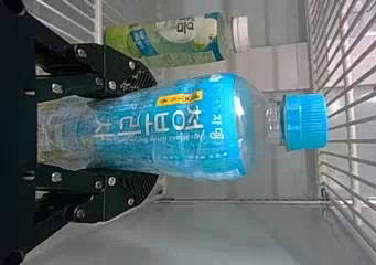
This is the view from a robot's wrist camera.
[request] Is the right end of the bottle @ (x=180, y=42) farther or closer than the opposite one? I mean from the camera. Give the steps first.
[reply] Ends: right (x=248, y=36); left (x=106, y=48)
Axis, left to right (right, down, forward): [0.95, -0.04, -0.31]
Result: closer
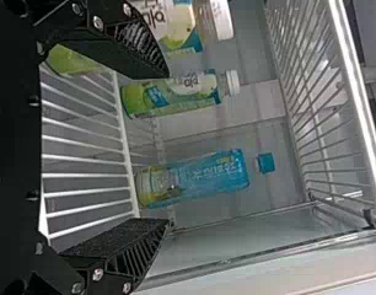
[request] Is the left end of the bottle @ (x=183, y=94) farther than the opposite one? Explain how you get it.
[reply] Ends: left (x=122, y=105); right (x=239, y=83)
Axis, right to left (right, down, forward): [-0.96, 0.20, 0.19]
Result: yep
